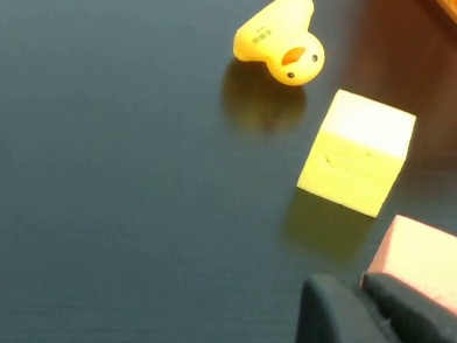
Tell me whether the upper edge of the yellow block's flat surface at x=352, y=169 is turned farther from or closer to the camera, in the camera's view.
closer

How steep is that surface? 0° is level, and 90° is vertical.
89°

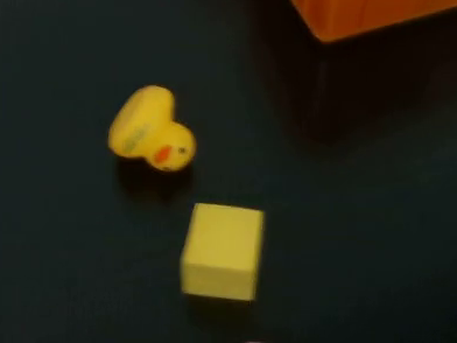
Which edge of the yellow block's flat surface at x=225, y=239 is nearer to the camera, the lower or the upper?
lower

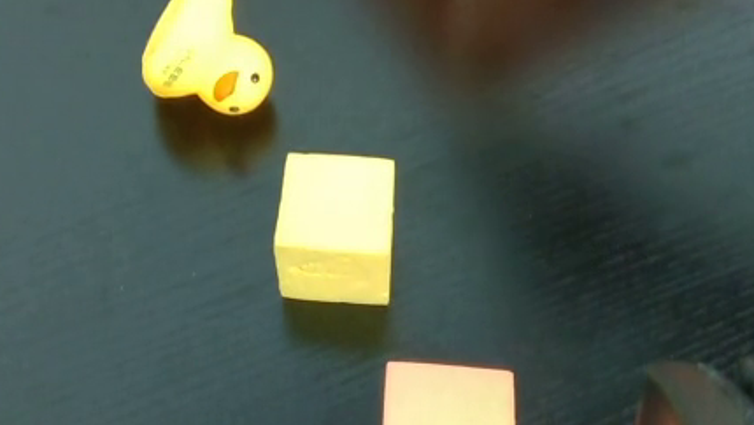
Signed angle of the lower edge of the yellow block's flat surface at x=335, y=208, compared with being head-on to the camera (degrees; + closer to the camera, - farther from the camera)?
33

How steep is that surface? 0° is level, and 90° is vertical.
1°

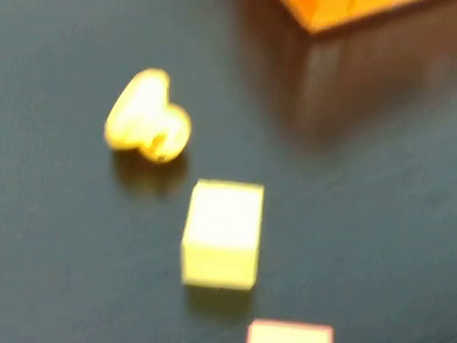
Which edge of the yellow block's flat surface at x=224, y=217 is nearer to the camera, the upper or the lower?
lower

